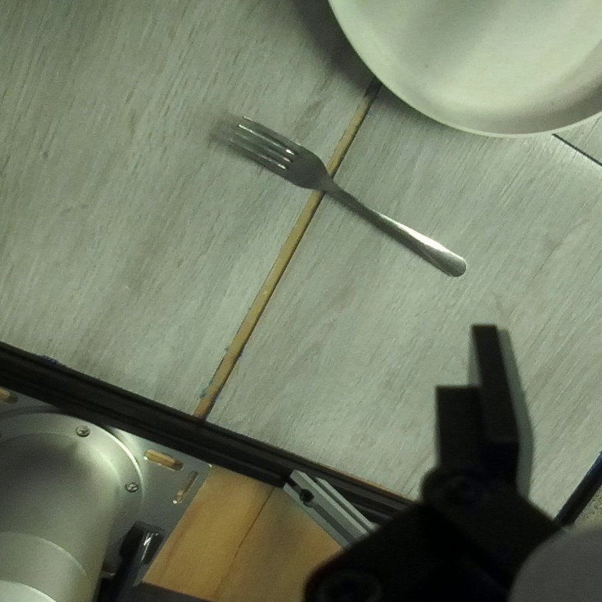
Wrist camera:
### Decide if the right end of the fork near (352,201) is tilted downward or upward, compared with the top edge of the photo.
Downward.

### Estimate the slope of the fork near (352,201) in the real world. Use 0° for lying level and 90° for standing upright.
0 degrees.

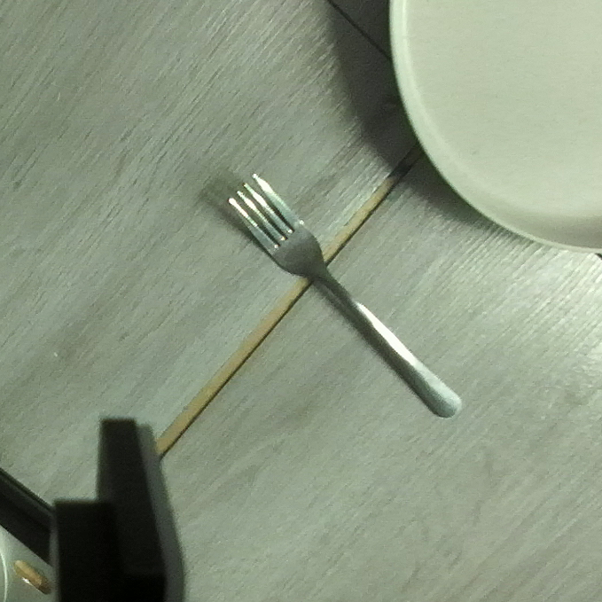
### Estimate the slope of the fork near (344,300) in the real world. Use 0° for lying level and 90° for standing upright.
1 degree.

